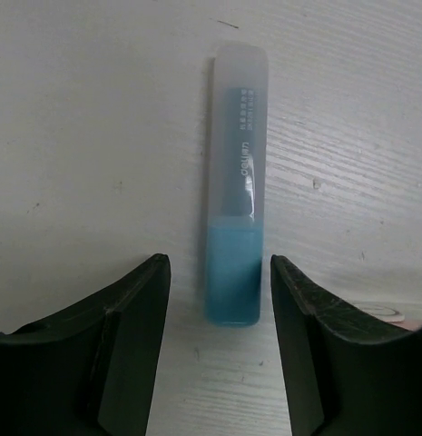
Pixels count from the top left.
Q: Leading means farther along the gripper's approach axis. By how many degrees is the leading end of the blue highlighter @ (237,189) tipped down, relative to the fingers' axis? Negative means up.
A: -29
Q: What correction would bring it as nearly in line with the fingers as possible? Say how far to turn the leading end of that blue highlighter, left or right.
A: Turn it 3 deg left.
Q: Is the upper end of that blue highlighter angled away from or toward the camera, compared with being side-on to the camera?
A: Away.
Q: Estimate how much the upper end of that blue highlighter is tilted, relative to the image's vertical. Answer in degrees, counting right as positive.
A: 2
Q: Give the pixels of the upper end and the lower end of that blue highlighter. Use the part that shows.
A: (242,43) and (231,325)
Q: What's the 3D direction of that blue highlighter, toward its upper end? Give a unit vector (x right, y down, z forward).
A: x=0.05, y=-0.98, z=0.18
